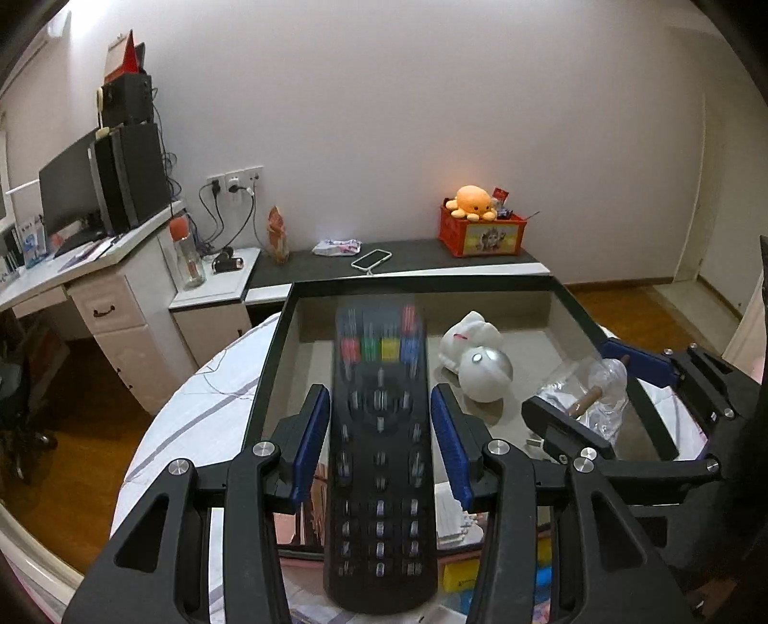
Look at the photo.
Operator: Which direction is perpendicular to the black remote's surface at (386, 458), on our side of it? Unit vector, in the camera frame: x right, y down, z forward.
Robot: x=0.01, y=-0.51, z=-0.86
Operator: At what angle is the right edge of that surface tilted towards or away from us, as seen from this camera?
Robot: away from us by 1°
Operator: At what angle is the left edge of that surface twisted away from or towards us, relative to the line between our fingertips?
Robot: away from us by 2°
